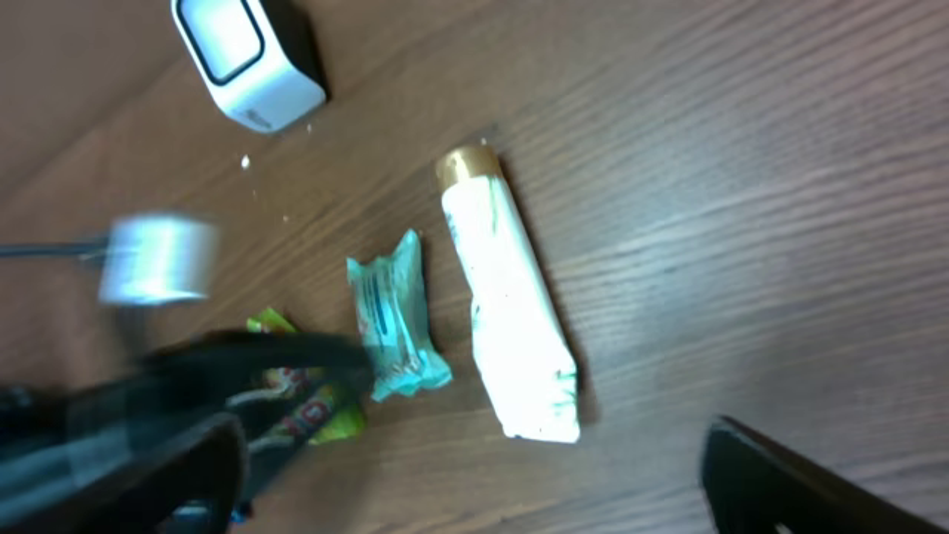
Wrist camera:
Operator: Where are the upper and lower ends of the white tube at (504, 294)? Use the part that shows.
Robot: (465, 146) and (544, 449)
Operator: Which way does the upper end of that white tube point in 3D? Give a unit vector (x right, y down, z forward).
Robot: x=-0.25, y=-0.97, z=0.07
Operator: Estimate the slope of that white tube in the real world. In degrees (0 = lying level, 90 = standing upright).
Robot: 5 degrees
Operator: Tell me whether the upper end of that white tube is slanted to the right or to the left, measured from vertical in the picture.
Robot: to the left
